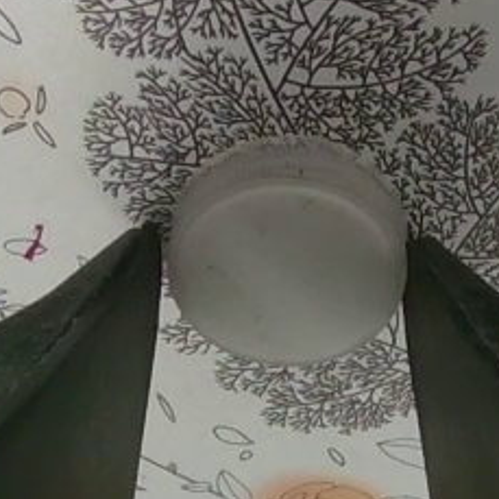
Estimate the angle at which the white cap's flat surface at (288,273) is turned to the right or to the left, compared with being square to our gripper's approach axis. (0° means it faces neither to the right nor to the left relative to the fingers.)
3° to the left

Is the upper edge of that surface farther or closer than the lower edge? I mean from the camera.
closer

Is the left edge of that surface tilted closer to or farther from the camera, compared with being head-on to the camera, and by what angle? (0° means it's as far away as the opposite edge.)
3° farther from the camera

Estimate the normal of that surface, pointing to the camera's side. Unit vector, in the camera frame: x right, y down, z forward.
[-0.09, 0.49, -0.86]

